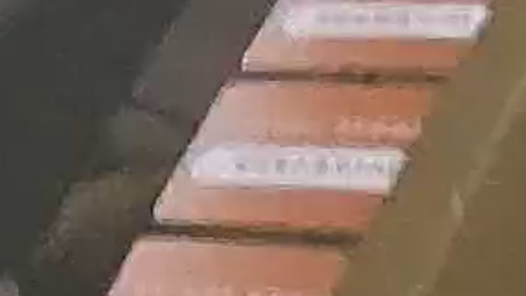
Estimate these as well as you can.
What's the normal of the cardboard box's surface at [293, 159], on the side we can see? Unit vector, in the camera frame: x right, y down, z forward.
(-0.40, -0.68, -0.61)
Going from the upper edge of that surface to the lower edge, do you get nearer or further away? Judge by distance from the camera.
Nearer.
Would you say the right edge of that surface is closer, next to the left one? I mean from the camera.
Yes.
